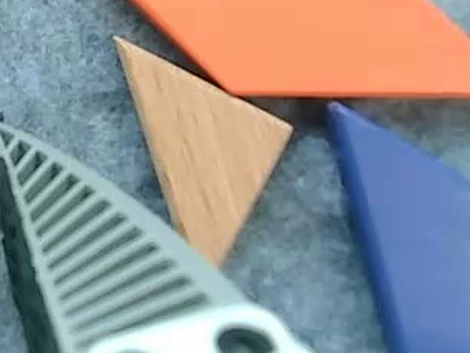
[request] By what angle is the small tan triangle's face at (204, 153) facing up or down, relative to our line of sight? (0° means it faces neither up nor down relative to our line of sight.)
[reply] 5 deg down
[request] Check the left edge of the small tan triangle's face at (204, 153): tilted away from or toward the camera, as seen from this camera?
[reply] Toward
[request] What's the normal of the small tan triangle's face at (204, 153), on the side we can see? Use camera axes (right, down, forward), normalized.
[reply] [0.18, 0.12, -0.98]
